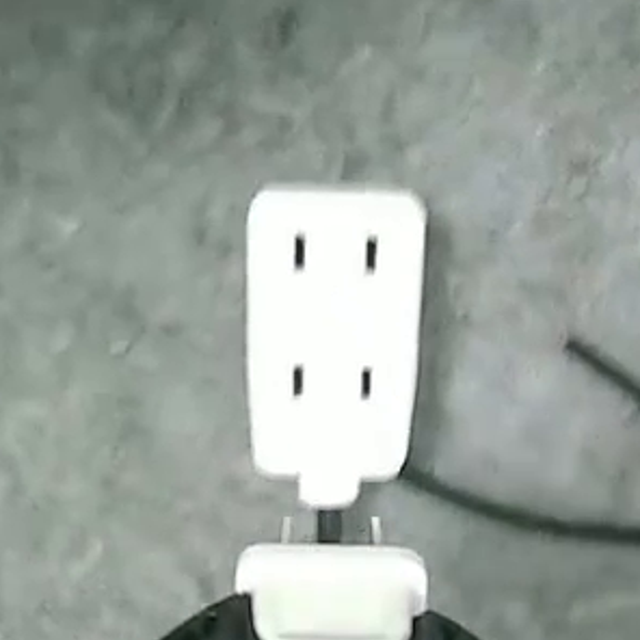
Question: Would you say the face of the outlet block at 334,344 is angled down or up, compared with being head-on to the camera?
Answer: down

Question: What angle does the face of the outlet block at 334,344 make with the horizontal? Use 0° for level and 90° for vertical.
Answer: 4 degrees

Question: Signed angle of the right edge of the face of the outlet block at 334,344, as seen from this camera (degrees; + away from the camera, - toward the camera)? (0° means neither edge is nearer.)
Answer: 0

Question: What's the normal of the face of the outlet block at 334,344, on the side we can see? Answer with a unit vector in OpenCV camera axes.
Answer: (-0.02, 0.24, -0.97)

